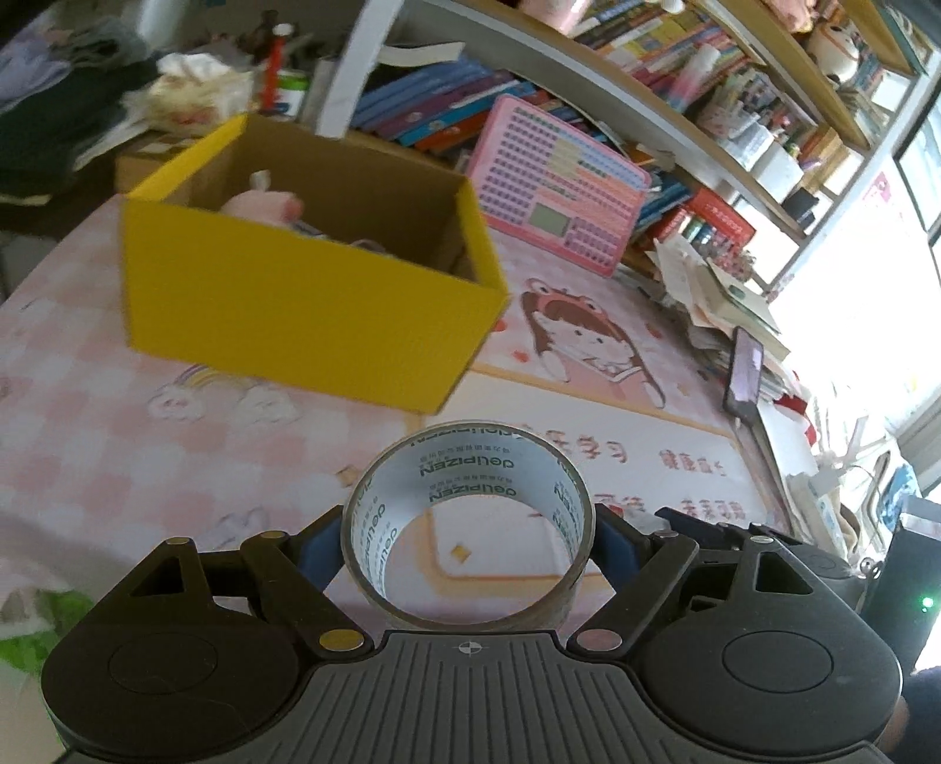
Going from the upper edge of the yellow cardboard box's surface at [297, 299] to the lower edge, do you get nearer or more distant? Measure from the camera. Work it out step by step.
Normal (right, down, forward): x=0.11, y=0.72, z=-0.68
Result: More distant
